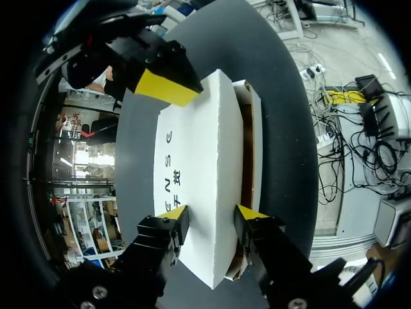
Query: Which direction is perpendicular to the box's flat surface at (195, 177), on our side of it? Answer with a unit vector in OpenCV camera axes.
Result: (-0.74, -0.07, -0.67)
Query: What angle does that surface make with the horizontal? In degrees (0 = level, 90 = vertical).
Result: 8°
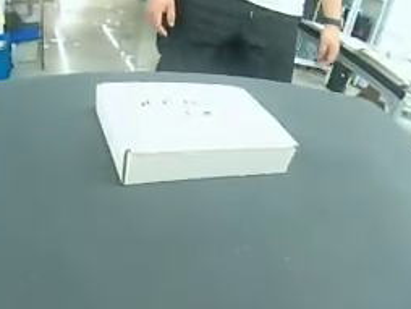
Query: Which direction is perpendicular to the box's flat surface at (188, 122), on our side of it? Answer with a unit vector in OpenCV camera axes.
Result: (0.24, -0.79, -0.56)
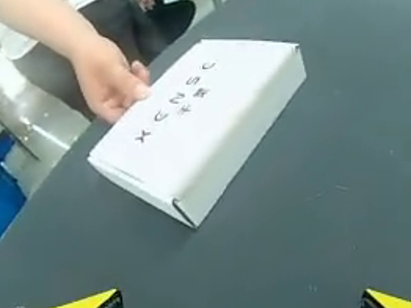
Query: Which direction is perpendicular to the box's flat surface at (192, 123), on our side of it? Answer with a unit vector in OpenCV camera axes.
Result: (-0.41, -0.63, -0.66)
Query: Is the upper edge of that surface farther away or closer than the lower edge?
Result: farther away
